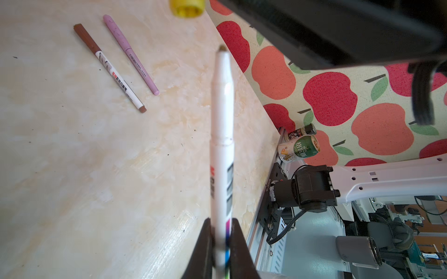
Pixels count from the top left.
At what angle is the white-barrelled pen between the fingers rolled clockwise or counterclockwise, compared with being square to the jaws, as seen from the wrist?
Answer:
0°
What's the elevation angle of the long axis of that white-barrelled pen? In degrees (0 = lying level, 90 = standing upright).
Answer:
32°
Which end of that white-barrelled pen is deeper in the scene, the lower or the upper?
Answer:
the lower end
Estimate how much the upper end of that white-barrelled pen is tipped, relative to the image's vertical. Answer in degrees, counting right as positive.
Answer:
1
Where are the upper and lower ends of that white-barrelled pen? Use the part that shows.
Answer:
(222, 45) and (220, 278)
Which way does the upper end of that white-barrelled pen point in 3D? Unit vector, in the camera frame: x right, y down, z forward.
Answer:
[0.01, -0.95, -0.32]
